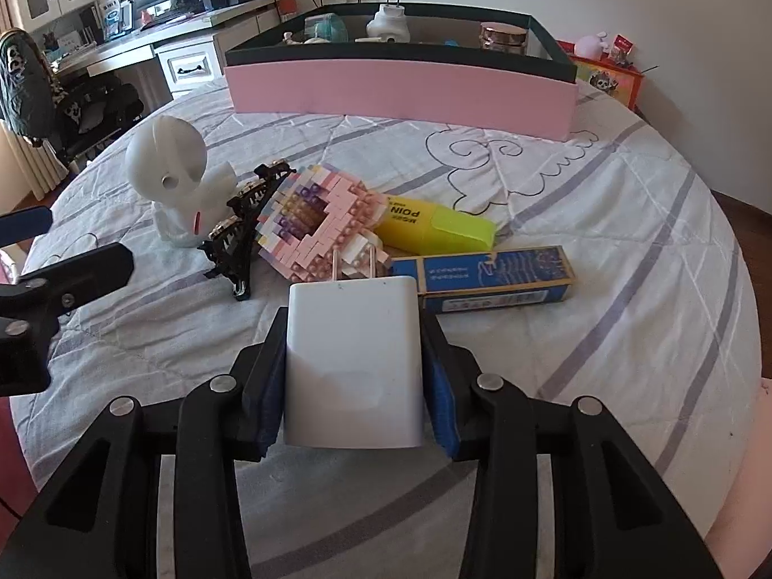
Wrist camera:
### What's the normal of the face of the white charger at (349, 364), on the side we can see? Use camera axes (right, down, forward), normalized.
x=-0.05, y=-0.34, z=-0.94

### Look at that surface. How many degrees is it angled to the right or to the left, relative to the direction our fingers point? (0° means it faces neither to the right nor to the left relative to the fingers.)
11 degrees left

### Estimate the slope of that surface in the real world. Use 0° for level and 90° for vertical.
16 degrees

